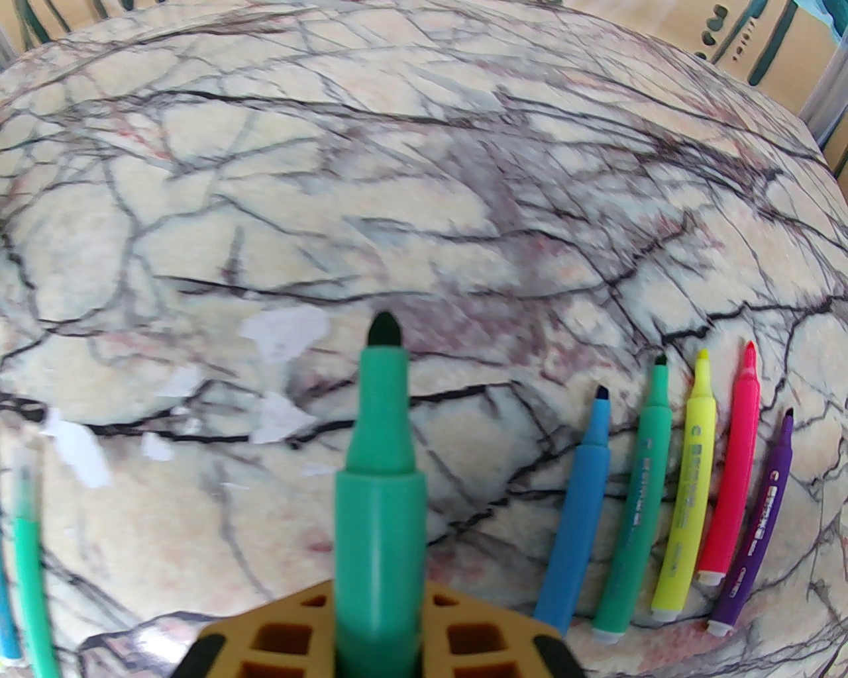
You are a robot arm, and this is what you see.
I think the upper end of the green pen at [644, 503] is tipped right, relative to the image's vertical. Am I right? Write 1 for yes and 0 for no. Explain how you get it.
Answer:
Ends: upper [660, 355]; lower [606, 643]
Result: 1
